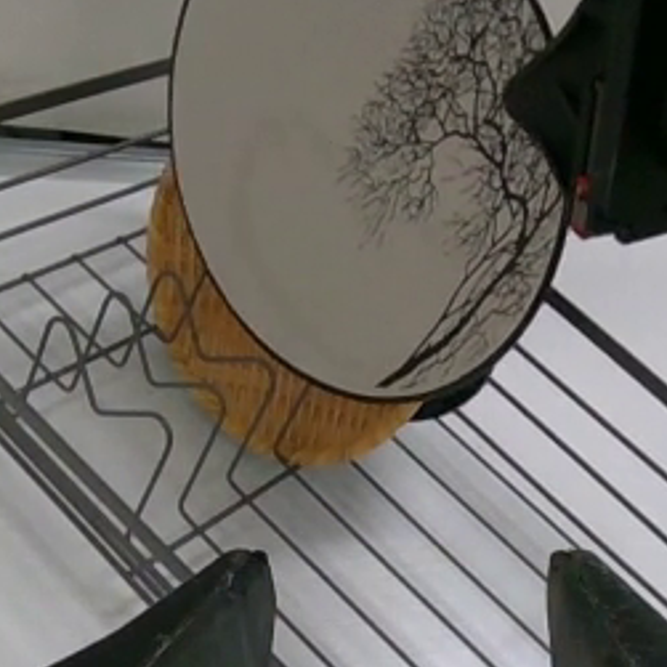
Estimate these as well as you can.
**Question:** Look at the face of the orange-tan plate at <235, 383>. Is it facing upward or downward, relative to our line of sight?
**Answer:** downward

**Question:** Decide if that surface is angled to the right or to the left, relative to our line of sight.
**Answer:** to the left

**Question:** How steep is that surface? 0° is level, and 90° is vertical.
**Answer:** 72 degrees

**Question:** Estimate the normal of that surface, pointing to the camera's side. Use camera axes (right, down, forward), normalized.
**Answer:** (-0.59, 0.13, -0.80)

